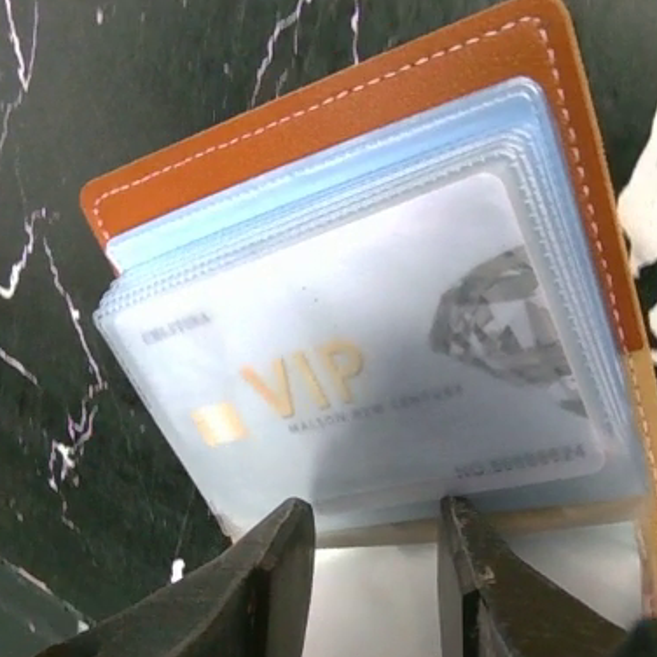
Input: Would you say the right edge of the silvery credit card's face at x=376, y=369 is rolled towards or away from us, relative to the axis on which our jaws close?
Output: towards
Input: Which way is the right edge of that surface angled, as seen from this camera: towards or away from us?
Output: towards
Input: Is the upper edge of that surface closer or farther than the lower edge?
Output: closer
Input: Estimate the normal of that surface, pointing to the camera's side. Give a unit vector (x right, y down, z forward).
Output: x=-0.42, y=0.40, z=-0.81
